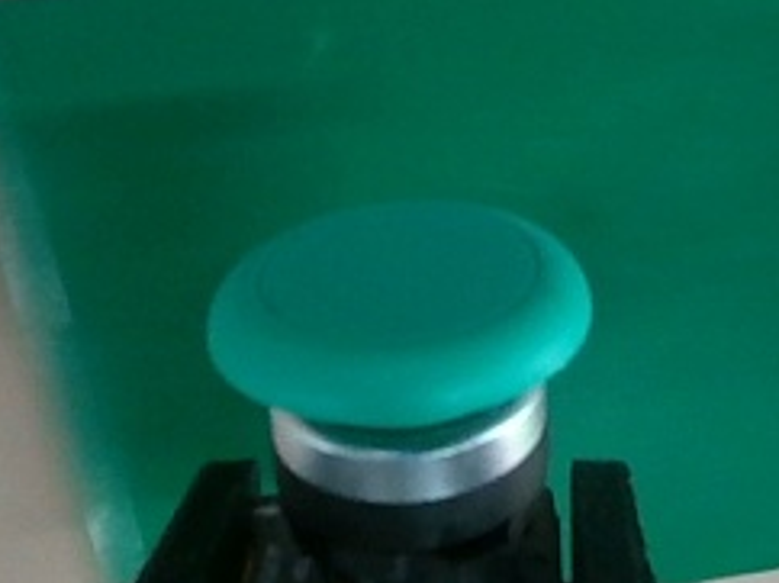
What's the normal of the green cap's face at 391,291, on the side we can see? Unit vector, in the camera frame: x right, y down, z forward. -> (-0.09, -0.85, -0.52)
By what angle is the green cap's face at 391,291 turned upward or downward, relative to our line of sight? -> 58° upward
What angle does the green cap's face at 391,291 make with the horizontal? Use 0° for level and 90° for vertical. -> 87°
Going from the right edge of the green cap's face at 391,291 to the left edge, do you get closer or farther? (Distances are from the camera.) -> Farther
